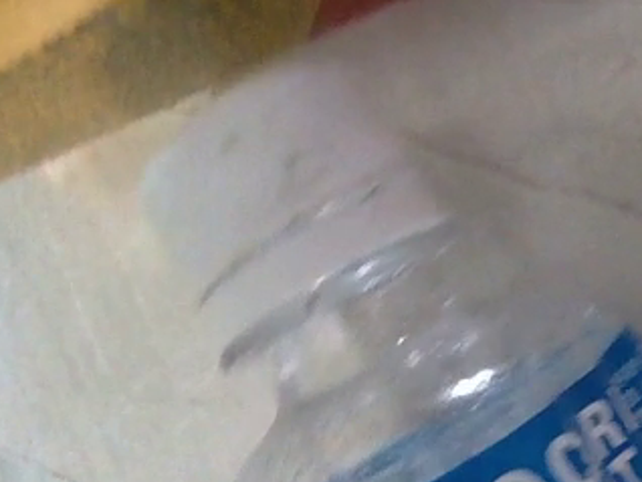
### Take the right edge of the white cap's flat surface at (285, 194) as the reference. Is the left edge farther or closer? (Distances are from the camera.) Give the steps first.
Normal (right, down, forward): x=-0.39, y=0.06, z=-0.92
Result: Farther.

